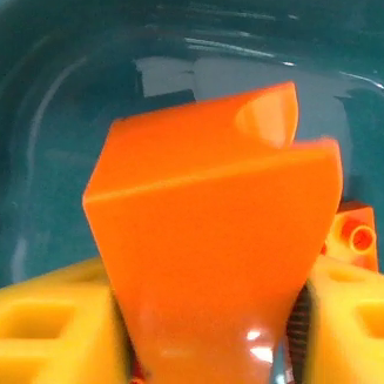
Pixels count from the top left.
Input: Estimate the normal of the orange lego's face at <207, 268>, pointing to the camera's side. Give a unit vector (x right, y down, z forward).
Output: (0.06, 0.54, -0.84)
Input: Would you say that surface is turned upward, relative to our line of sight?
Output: no
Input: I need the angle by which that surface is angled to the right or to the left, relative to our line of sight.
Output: 7 deg right
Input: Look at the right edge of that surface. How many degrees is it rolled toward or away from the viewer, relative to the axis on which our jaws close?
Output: 6 deg away
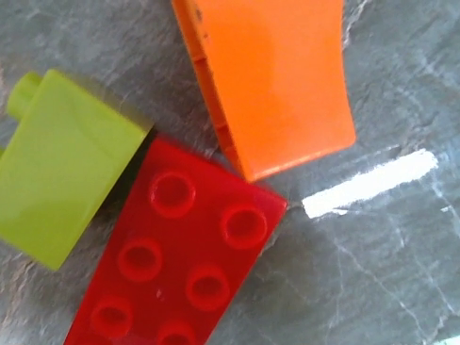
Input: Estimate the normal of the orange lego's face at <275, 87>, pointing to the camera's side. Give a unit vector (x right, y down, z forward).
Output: (0.15, 0.19, -0.97)
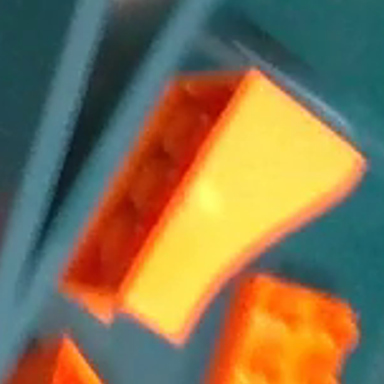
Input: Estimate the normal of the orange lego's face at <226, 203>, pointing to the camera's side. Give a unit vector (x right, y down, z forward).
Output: (0.60, 0.05, -0.80)
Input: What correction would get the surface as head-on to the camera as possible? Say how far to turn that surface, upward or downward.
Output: turn it 4 deg up
